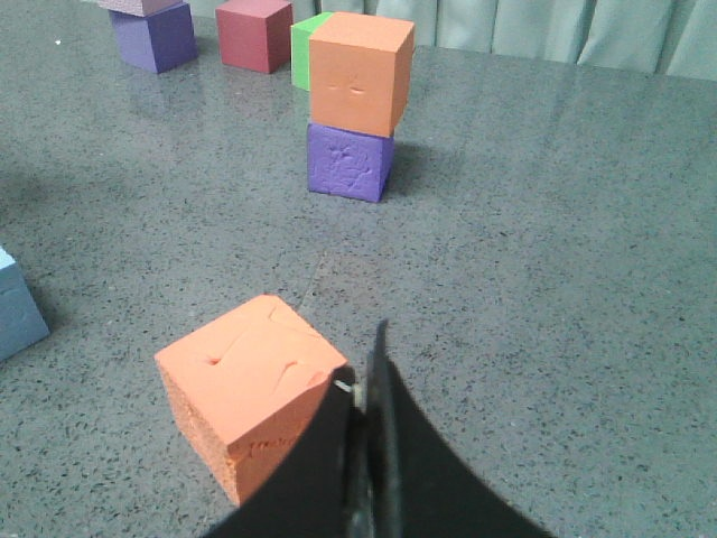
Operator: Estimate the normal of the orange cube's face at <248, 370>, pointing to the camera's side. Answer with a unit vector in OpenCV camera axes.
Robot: x=0.05, y=-0.74, z=-0.67
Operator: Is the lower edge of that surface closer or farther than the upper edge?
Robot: Closer
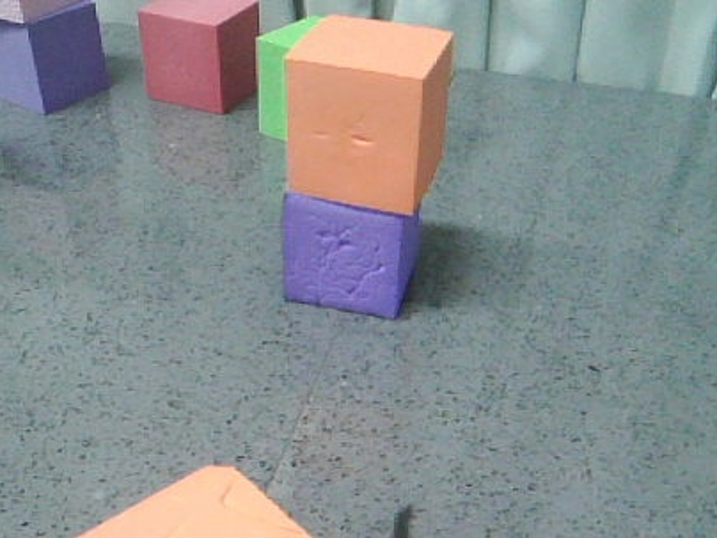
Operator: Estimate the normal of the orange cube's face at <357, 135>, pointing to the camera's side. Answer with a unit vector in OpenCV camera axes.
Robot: x=-0.27, y=0.52, z=-0.81
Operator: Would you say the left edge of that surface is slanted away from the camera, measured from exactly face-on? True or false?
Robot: True
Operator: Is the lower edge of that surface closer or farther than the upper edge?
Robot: Farther
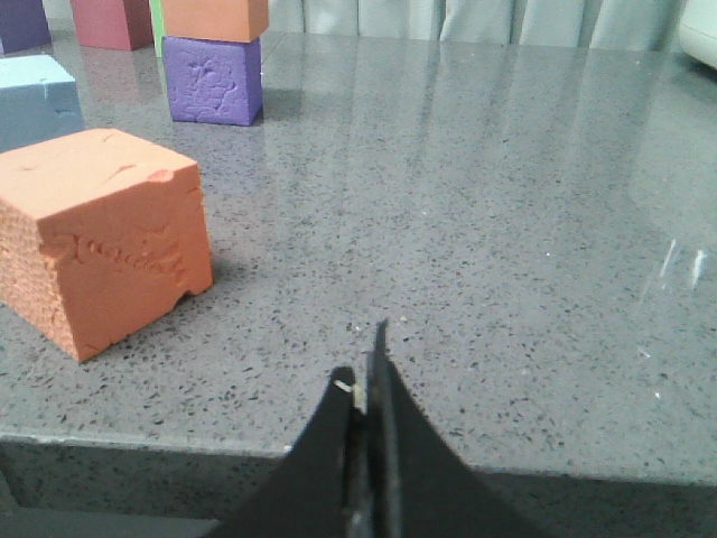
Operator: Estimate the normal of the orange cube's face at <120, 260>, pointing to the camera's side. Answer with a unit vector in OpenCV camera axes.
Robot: x=0.79, y=0.36, z=-0.50
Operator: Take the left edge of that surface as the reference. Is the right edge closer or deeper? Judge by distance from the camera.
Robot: Deeper
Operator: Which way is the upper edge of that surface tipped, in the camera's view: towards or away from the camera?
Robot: Towards the camera
